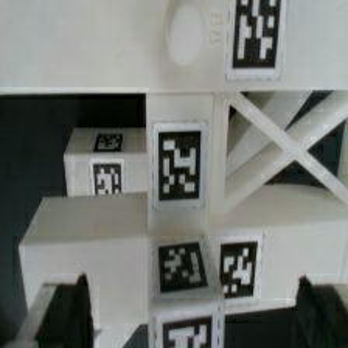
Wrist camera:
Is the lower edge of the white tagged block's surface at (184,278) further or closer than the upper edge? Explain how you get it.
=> Normal (right, down, forward): (-0.02, -0.92, -0.40)
Result: Closer
